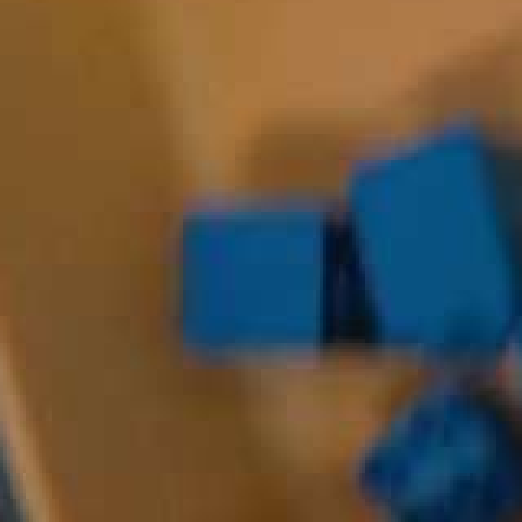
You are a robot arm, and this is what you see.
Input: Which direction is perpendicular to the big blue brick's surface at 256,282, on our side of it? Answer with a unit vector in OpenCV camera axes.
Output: (-0.68, -0.07, -0.73)
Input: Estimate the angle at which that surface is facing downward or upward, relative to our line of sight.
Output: 5° up
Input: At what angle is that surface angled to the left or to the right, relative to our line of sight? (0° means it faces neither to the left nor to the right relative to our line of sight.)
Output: 43° left
